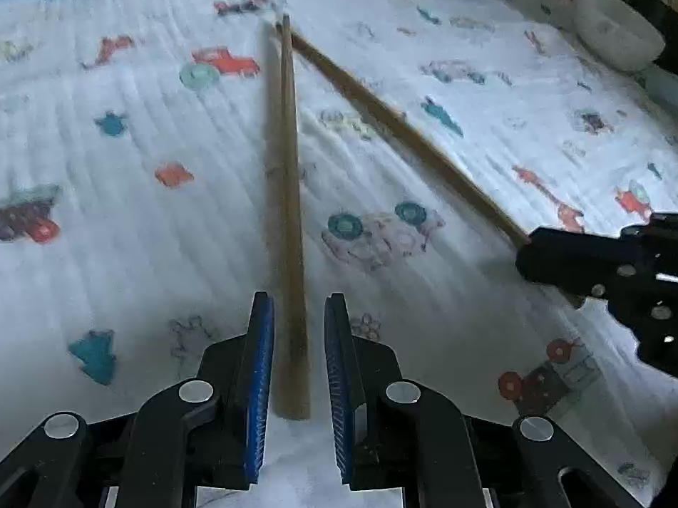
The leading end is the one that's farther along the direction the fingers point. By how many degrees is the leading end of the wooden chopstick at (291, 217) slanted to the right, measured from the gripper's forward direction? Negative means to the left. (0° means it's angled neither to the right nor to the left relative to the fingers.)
-2
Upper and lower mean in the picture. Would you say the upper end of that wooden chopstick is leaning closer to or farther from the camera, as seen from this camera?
Farther.
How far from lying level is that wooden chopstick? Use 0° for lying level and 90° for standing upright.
2 degrees.
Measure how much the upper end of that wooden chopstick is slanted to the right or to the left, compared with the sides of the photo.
Left by 2 degrees.
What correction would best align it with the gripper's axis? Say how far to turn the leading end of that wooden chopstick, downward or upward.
Turn it down by 35 degrees.
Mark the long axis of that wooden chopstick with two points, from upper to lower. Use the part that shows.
(285, 15) and (299, 419)
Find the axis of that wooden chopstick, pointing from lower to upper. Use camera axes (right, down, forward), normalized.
x=-0.09, y=-0.84, z=0.53
